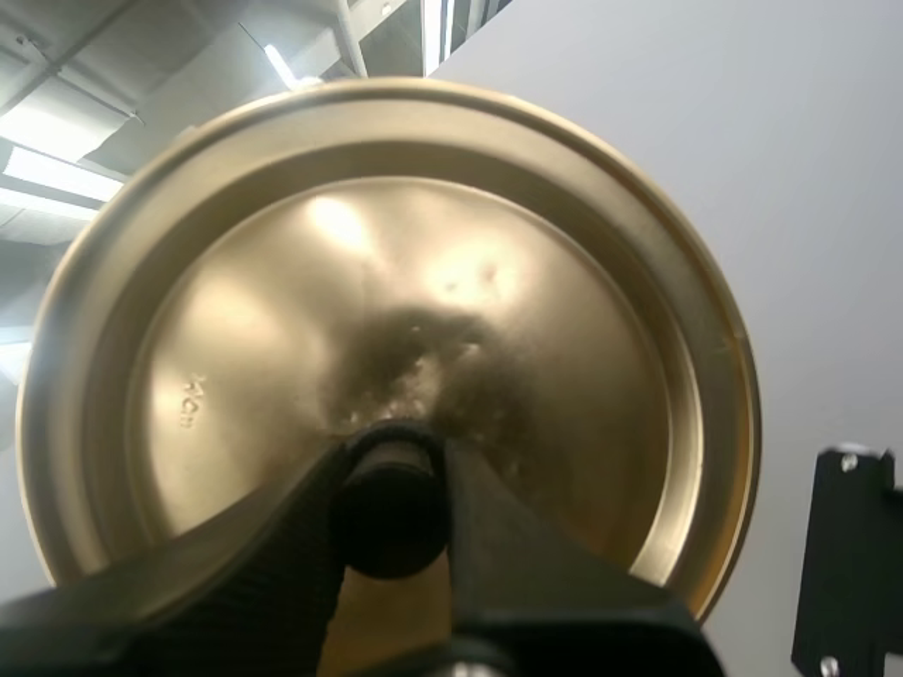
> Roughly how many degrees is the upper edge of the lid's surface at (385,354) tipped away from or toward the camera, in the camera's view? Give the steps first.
Normal (right, down, forward): [0.03, 0.02, -1.00]
Result: 3° toward
